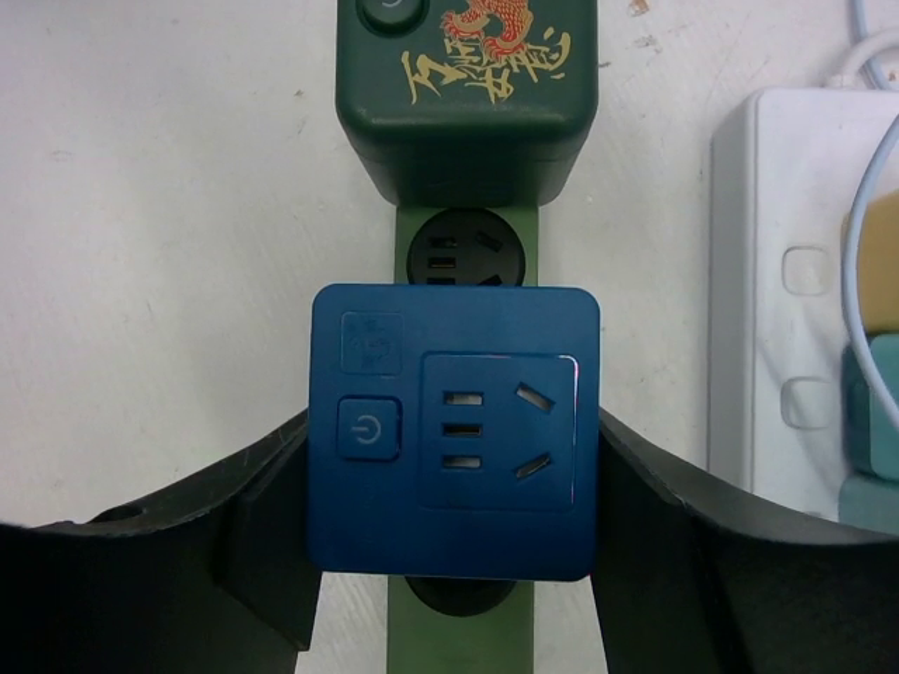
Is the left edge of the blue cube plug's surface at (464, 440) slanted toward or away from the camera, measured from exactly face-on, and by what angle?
1° away from the camera

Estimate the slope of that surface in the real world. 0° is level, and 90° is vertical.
4°

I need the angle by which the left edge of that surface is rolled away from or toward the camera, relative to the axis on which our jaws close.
1° away from the camera

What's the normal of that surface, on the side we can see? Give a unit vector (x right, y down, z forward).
x=-0.05, y=-0.11, z=-0.99

